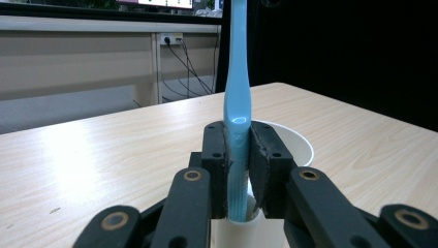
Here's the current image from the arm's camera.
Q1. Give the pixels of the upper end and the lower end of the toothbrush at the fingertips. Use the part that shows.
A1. (238, 0) and (238, 221)

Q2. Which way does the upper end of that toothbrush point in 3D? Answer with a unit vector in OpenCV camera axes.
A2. [-0.01, -0.99, -0.12]

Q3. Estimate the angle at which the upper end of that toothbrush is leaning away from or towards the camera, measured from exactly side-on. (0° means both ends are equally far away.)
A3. towards the camera by 5°

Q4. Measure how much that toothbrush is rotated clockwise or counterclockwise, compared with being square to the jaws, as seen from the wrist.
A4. counterclockwise by 1°

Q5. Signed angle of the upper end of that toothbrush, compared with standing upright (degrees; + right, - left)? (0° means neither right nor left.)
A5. -7

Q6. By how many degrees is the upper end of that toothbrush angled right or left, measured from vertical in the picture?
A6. 0°

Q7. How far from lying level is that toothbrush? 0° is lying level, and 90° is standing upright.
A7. 70°

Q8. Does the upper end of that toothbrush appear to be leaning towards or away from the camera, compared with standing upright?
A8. away from the camera

